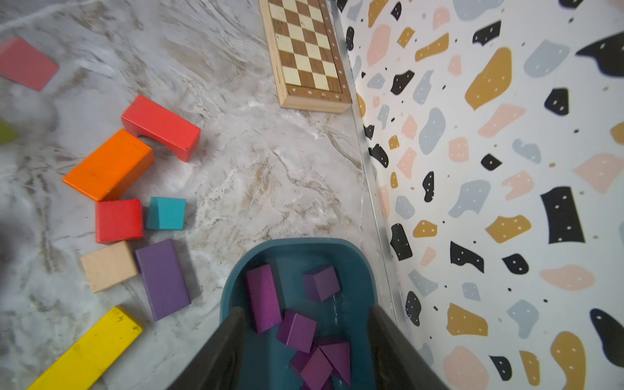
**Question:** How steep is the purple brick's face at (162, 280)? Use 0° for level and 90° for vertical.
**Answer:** 2 deg

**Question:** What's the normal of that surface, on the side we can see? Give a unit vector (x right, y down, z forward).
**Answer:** (0.48, -0.25, -0.84)

